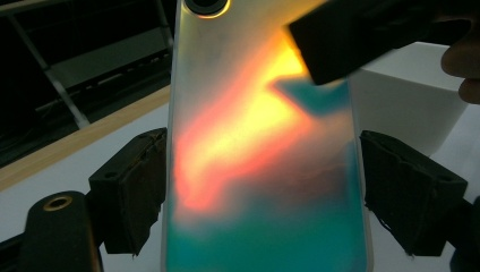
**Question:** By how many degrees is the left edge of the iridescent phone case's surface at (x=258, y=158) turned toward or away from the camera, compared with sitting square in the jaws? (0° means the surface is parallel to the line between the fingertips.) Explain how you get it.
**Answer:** Normal (right, down, forward): (-0.02, -0.15, -0.99)
Line between the fingertips: (1.00, 0.00, 0.00)
Result: 1 deg away

